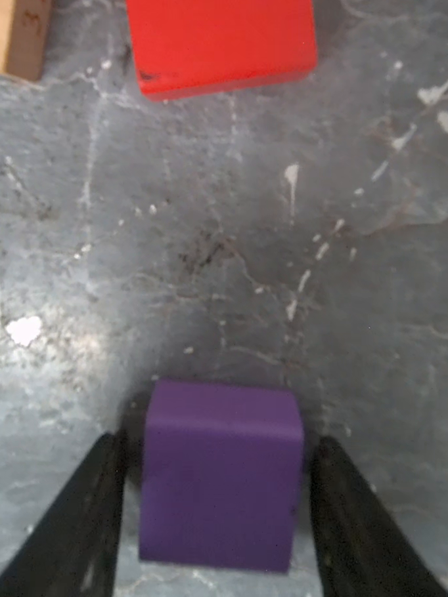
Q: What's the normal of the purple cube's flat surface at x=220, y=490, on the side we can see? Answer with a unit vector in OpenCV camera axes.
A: x=-0.02, y=0.29, z=-0.96
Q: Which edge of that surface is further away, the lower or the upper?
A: lower
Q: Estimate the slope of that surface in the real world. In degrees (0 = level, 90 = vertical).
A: 2 degrees
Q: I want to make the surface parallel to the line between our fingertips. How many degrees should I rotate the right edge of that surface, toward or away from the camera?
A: turn it 2 degrees away from the camera
